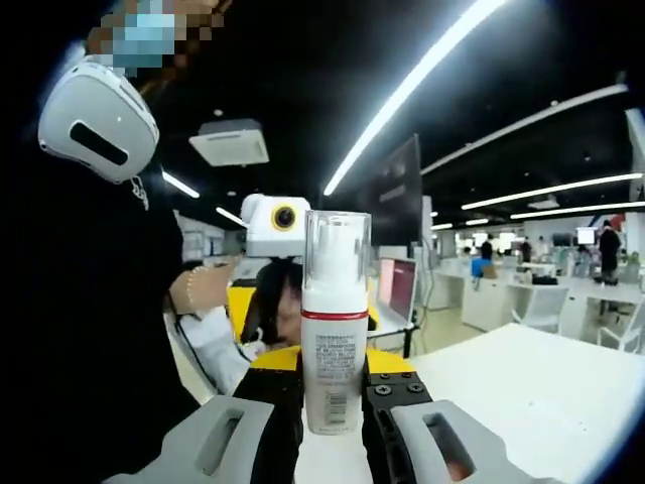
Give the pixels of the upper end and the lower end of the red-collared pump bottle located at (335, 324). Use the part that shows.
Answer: (336, 211) and (333, 434)
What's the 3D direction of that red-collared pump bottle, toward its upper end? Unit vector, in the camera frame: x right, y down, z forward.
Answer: x=0.01, y=-1.00, z=0.02
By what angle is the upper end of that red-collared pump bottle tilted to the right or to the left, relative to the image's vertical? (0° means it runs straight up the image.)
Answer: right by 1°
